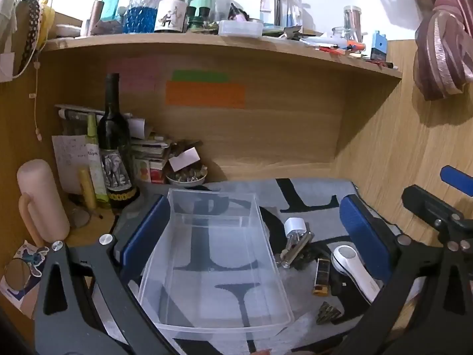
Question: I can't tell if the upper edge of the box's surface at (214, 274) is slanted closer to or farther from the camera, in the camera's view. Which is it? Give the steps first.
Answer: Normal (right, down, forward): [0.08, -0.87, -0.48]
Result: farther from the camera

